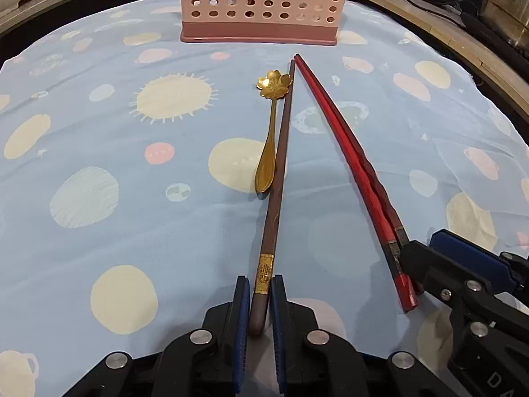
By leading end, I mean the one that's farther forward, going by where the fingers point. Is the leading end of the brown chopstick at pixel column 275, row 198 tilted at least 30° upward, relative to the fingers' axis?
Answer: Yes
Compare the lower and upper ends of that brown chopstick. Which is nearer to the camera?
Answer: The lower end
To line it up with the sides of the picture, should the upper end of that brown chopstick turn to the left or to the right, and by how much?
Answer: Turn it 8° to the left
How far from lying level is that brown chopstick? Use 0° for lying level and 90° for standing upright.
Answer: 1°
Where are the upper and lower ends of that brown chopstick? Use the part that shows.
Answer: column 293, row 59 and column 255, row 337
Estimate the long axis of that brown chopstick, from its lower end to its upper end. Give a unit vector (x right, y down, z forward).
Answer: x=0.13, y=-0.80, z=0.58
